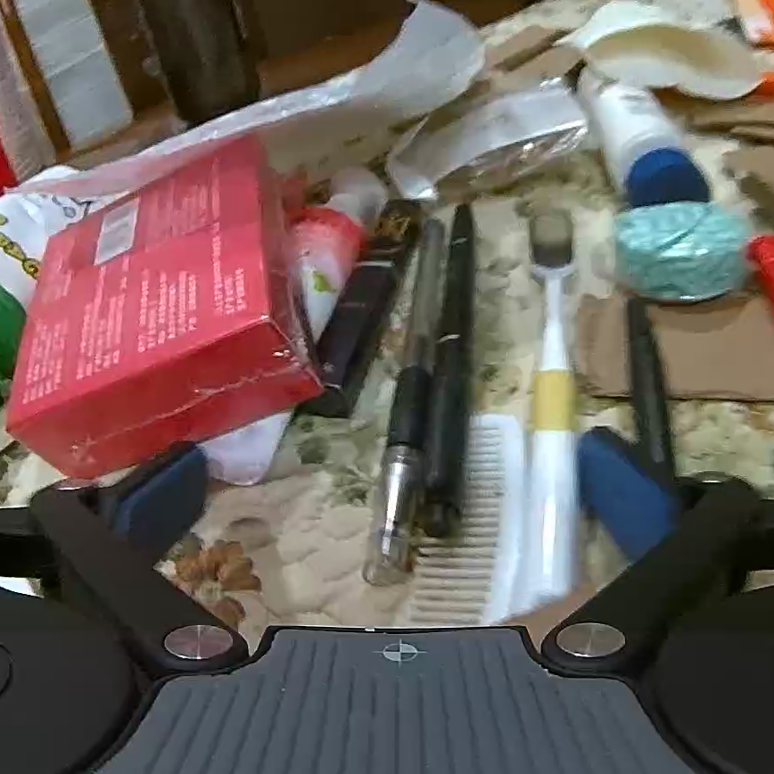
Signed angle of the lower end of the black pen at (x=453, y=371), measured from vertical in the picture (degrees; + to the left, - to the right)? 5
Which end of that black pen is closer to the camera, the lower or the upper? The lower end
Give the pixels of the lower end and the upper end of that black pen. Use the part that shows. (x=438, y=537) and (x=466, y=204)
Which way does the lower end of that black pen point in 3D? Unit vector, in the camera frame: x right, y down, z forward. [-0.13, 0.74, -0.66]
